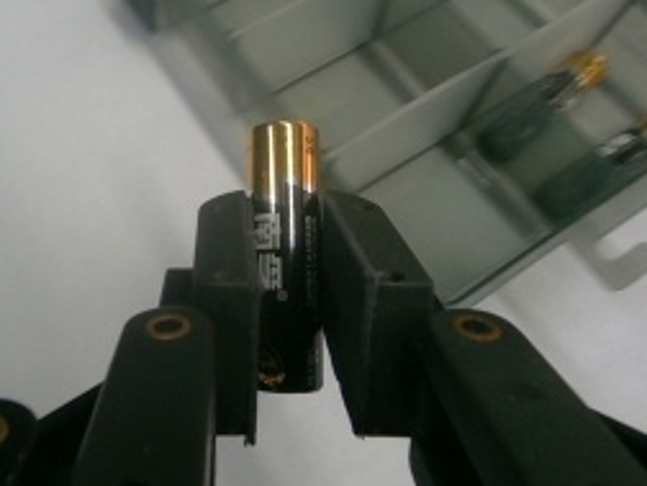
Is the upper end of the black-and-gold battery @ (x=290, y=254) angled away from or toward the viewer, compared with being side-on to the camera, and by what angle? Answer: away by 2 deg
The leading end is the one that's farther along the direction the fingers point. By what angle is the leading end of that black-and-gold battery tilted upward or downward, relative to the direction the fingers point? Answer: up by 66 deg
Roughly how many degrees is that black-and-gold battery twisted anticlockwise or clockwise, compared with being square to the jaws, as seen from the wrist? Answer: anticlockwise by 2 deg
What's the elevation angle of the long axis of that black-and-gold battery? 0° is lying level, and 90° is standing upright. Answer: 16 deg
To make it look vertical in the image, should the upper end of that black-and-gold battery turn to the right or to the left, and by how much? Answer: turn it right by 2 deg
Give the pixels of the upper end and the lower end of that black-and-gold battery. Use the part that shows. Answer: (x=284, y=121) and (x=296, y=392)
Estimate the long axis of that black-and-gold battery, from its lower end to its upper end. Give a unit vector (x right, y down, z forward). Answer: [-0.04, -1.00, 0.05]
